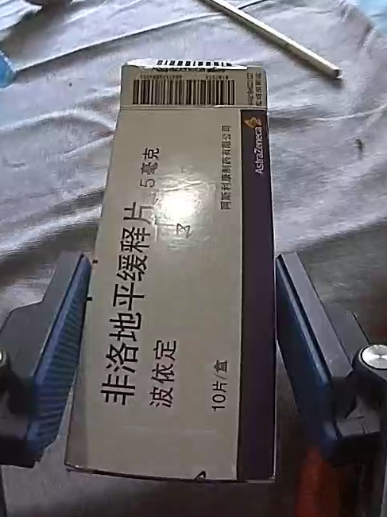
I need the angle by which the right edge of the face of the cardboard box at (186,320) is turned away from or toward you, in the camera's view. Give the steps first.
Normal (right, down, forward): (0.01, -0.42, -0.91)
Result: 0 degrees
